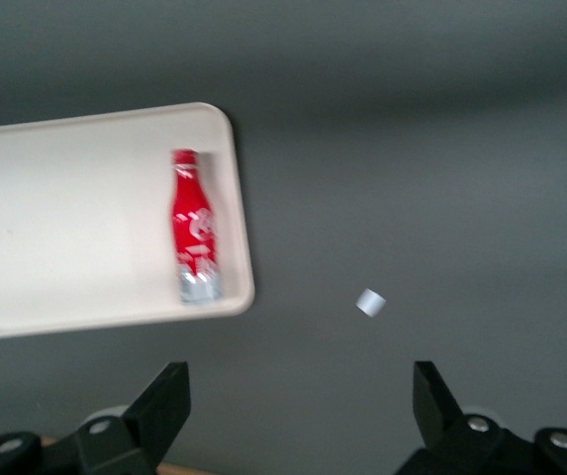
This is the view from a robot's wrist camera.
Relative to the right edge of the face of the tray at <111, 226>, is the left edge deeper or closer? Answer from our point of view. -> deeper
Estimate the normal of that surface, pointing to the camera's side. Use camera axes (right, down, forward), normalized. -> (-0.08, 0.13, -0.99)
